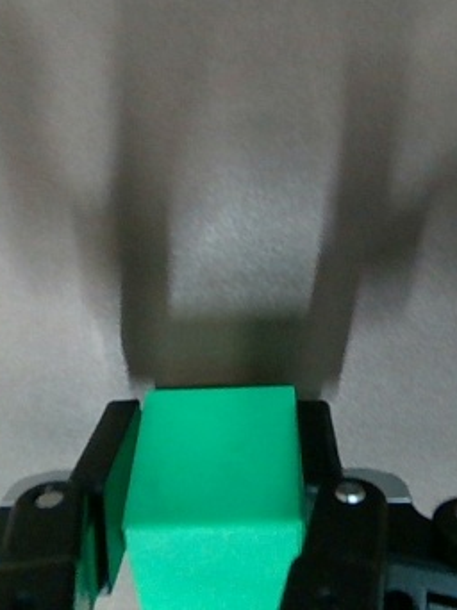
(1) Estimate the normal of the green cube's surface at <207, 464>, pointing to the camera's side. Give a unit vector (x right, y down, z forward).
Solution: (-0.02, -0.83, -0.56)
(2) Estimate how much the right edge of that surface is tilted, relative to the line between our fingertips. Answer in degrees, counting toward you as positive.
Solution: -1
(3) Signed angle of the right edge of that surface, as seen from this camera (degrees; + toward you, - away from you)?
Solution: 3
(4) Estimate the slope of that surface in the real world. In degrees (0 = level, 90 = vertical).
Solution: 89 deg
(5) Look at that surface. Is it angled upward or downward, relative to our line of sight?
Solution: Up
